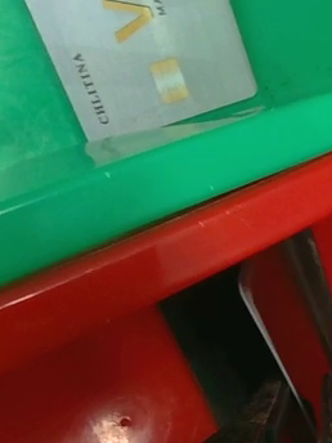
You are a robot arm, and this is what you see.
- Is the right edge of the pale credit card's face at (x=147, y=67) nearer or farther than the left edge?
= farther
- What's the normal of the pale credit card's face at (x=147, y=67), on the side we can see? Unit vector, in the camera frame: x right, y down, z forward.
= [0.30, 0.03, -0.95]
